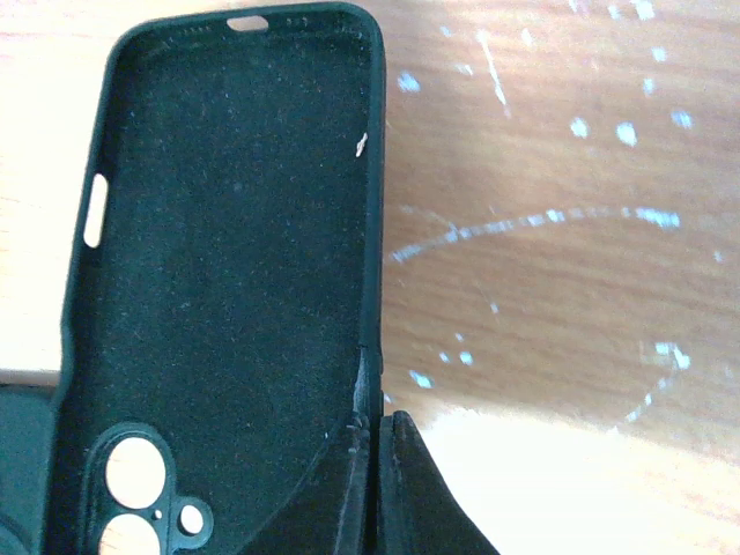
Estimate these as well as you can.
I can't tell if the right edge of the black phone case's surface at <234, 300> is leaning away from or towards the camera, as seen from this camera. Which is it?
towards
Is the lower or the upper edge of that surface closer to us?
lower
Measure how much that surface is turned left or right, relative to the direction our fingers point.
left by 9°
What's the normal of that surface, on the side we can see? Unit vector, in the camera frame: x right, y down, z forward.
x=-0.14, y=-0.17, z=-0.97
